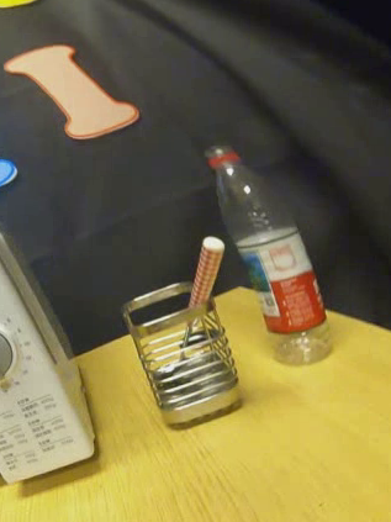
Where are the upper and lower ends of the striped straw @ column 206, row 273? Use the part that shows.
column 216, row 237 and column 195, row 308
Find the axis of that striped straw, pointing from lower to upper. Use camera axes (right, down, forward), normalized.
(0.21, -0.78, -0.59)
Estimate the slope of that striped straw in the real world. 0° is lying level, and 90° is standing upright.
49°
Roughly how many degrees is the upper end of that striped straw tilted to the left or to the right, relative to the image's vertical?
right by 17°
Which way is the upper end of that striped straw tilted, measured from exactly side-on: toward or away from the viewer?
toward
